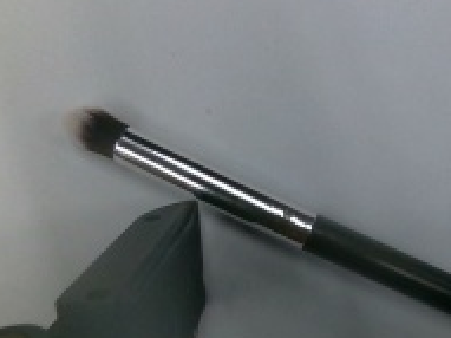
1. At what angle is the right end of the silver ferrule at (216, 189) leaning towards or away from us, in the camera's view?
11 degrees towards
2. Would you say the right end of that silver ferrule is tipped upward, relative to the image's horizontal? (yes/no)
no
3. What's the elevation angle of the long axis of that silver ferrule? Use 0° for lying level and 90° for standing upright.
1 degree
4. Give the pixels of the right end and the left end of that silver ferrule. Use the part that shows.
(308, 234) and (117, 141)
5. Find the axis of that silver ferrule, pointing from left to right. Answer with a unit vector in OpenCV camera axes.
[0.88, 0.43, -0.19]
